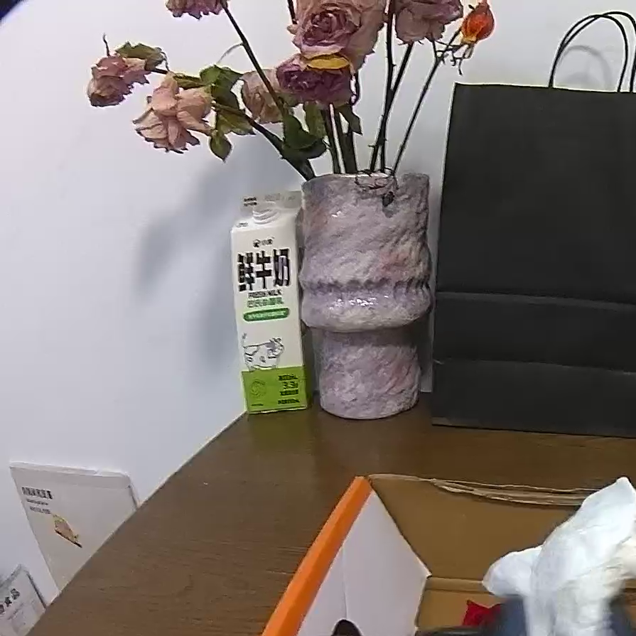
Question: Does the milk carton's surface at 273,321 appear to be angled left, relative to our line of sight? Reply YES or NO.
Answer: YES

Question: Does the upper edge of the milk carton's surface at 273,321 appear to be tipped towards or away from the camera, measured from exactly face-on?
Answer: Towards

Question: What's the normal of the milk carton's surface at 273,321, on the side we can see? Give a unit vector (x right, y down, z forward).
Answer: [-0.17, 0.16, -0.97]

